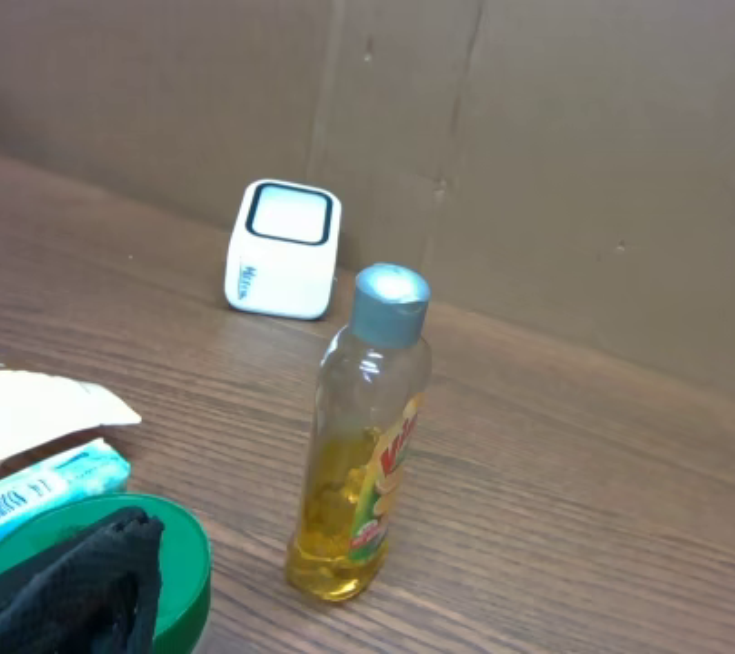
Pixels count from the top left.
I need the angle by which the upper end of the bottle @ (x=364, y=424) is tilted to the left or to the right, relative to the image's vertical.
11 degrees right

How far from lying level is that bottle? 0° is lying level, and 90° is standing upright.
83 degrees

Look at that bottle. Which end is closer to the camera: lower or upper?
upper

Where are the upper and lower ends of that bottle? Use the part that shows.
(x=397, y=265) and (x=329, y=600)

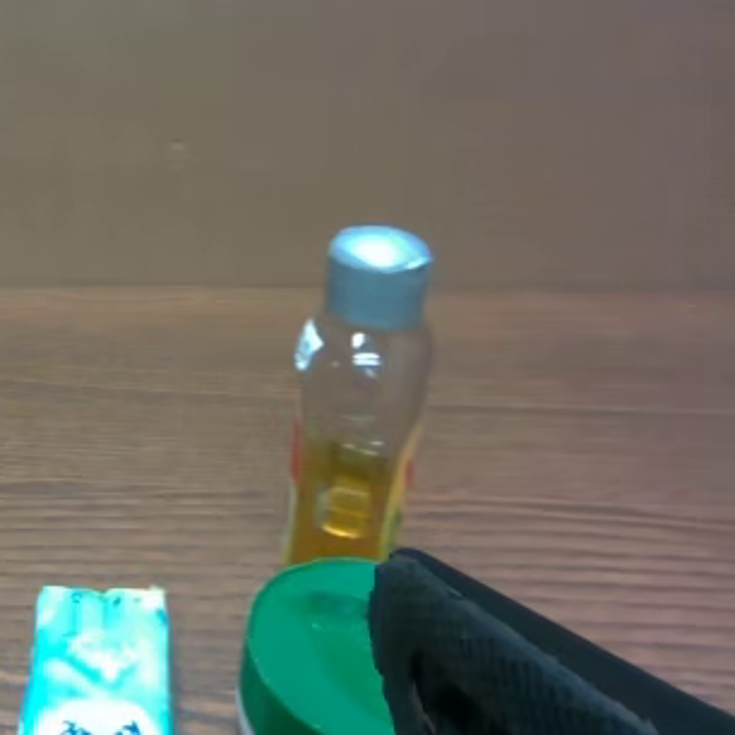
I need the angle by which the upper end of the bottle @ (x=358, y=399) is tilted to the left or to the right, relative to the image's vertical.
10 degrees right

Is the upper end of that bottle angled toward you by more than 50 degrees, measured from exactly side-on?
nope

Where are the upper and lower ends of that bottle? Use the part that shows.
(x=387, y=227) and (x=327, y=574)

